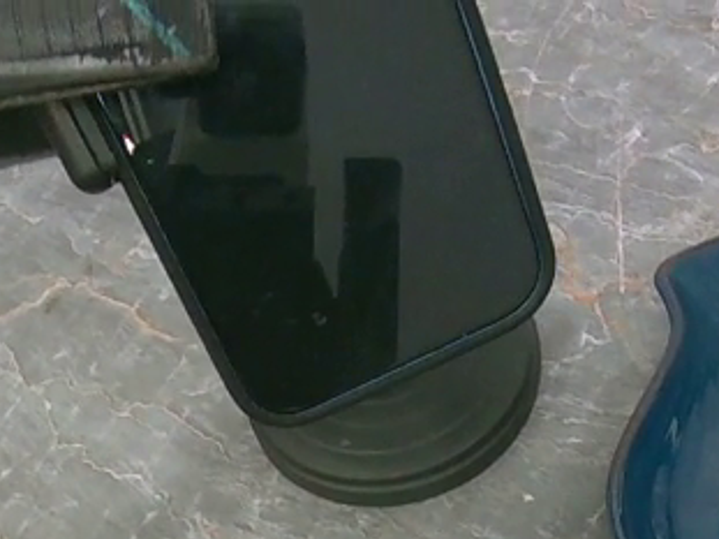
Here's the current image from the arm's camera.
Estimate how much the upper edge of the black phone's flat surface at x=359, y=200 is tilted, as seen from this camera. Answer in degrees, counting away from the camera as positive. -6
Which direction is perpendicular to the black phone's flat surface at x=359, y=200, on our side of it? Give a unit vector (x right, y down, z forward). (0.07, 0.17, -0.98)
